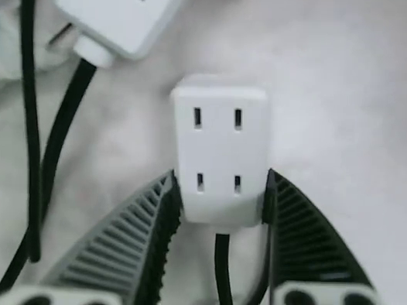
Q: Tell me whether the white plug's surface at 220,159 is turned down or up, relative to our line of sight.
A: Down.
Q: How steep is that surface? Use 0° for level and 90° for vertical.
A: 5°.
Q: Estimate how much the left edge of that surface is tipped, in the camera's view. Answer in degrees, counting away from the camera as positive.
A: 5
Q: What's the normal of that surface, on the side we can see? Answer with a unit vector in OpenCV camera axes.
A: [-0.11, 0.50, -0.86]
